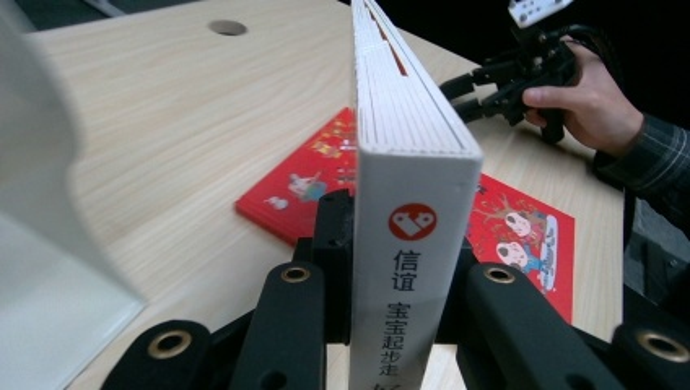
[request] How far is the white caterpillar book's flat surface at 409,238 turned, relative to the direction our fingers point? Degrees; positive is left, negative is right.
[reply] 2
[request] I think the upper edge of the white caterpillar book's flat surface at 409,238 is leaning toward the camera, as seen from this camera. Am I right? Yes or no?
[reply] yes
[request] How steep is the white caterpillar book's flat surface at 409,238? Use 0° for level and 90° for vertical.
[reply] 77 degrees
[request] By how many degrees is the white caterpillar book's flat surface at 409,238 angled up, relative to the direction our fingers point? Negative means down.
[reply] -15
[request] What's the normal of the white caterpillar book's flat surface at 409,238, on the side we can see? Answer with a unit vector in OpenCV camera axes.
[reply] (-0.03, 0.54, -0.84)
